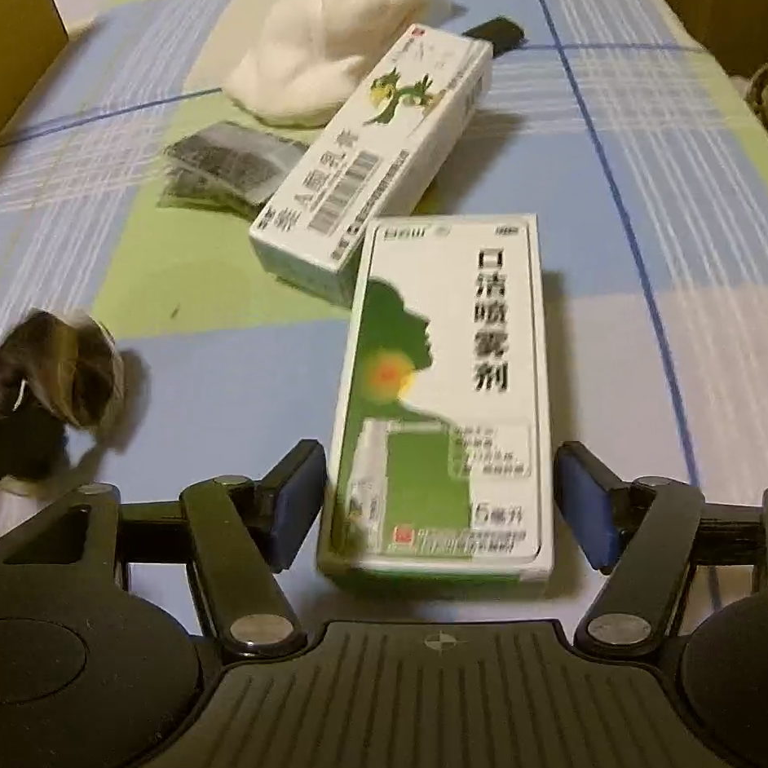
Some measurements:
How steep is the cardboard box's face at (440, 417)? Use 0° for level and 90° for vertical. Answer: 1 degree
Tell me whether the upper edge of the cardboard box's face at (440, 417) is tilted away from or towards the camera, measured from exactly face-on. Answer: Away from the camera
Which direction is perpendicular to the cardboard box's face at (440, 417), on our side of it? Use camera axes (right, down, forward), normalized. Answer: (-0.17, -0.46, -0.87)
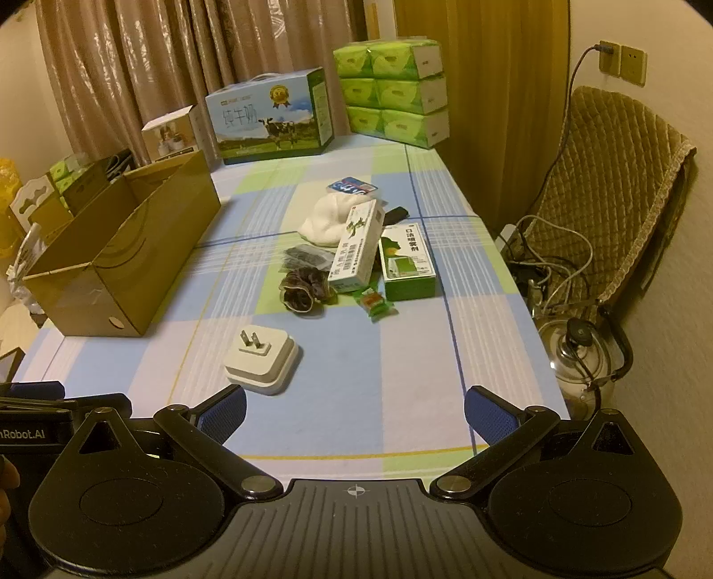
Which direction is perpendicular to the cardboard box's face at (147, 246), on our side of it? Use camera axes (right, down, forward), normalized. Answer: (0.99, -0.03, -0.10)
